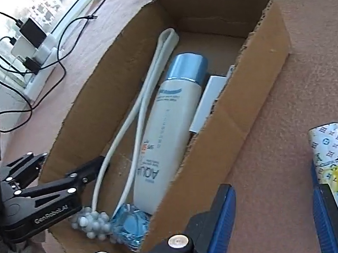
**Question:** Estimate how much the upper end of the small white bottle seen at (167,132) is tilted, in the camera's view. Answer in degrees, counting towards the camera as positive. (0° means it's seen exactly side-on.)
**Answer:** -10

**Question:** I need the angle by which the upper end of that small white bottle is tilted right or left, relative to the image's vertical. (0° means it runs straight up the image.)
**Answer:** 19° right.

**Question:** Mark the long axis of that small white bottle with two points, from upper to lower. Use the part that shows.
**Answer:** (197,54) and (144,212)

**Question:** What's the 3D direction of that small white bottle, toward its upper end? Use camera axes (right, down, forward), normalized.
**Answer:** [0.33, -0.93, 0.18]

